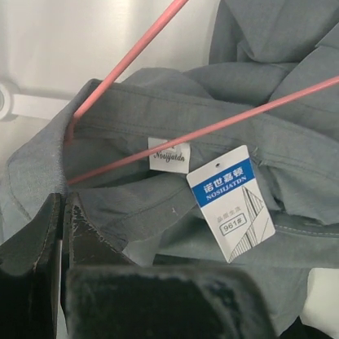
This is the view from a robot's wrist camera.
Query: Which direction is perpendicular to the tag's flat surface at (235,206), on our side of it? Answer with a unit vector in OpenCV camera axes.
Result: [0.39, 0.28, -0.88]
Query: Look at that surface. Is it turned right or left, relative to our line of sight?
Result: right
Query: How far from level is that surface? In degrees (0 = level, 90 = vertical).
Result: 33°
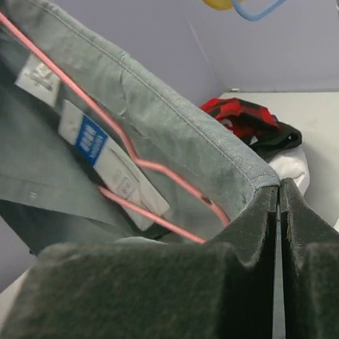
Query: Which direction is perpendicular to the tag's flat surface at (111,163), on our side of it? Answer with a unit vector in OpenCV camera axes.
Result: [-0.63, 0.41, -0.66]
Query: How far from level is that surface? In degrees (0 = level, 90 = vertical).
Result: 71°
